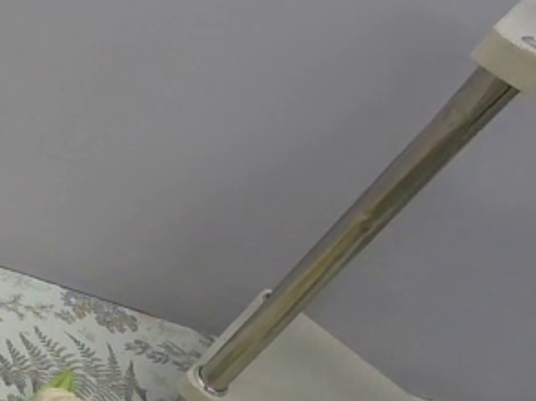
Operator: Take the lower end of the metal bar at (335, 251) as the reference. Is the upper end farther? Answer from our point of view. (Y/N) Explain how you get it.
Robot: Ends: upper (500, 80); lower (205, 386)
Axis, lower to upper (right, down, forward): [0.55, -0.74, -0.39]
Result: N
